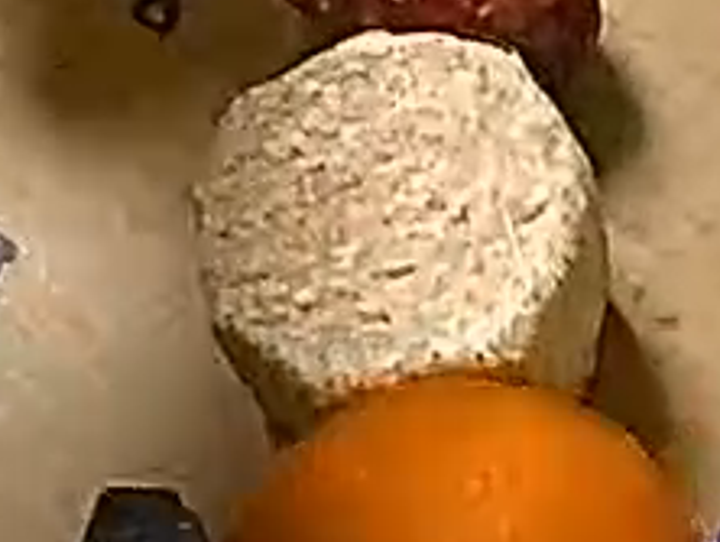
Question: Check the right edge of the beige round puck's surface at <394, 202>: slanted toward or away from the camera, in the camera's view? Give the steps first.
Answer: Normal (right, down, forward): [-0.24, -0.51, -0.83]
Result: toward the camera

